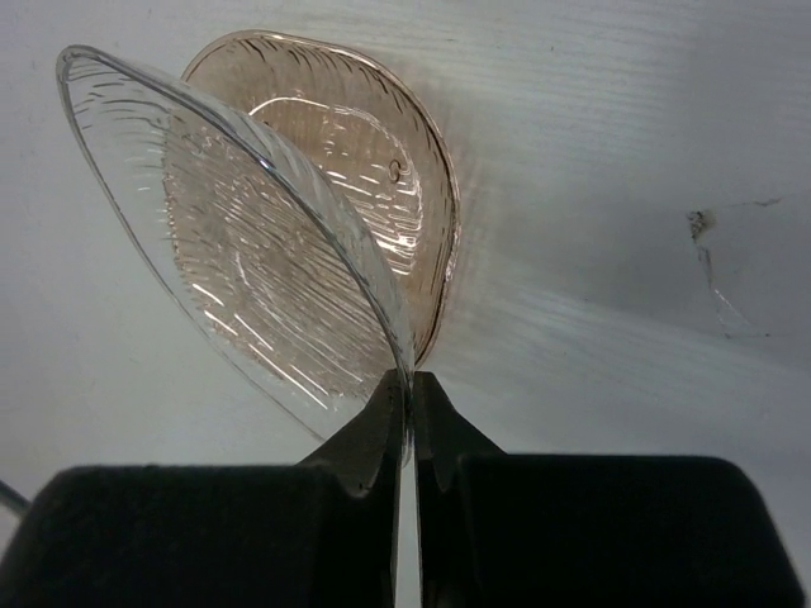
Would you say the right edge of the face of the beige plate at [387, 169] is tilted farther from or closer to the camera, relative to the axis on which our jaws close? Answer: closer
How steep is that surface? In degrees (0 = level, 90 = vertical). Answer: 7°
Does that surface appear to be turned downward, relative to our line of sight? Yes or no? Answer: yes
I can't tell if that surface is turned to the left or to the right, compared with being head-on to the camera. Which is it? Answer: left
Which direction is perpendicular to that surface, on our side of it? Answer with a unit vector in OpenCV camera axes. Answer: [-0.35, 0.38, -0.86]
